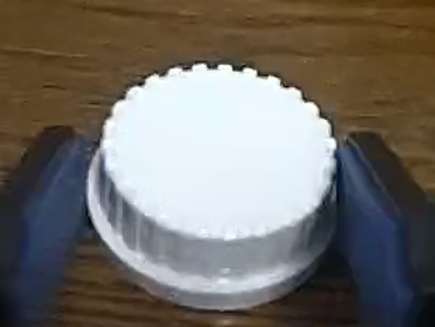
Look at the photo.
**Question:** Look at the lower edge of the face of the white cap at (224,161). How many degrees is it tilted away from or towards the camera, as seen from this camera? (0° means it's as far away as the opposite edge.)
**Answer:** 37 degrees towards

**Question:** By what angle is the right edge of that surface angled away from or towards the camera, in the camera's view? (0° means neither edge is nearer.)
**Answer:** 2 degrees towards

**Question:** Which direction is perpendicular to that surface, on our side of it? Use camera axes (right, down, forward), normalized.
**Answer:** [-0.04, -0.60, -0.80]

